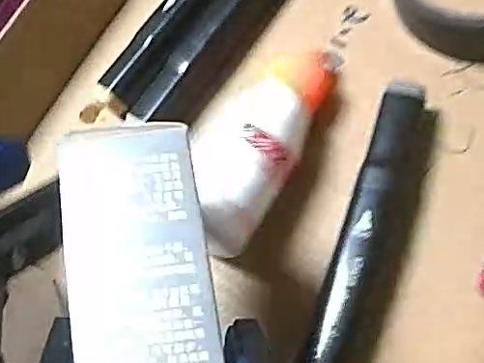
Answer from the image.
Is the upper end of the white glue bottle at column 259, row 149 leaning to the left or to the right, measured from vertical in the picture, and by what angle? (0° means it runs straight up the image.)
Right by 26 degrees.
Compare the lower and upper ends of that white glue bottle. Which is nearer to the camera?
Lower.
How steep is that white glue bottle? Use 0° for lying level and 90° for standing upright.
7 degrees.
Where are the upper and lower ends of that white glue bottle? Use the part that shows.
column 309, row 44 and column 208, row 253
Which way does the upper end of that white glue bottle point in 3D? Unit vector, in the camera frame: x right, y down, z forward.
(0.41, -0.83, 0.36)
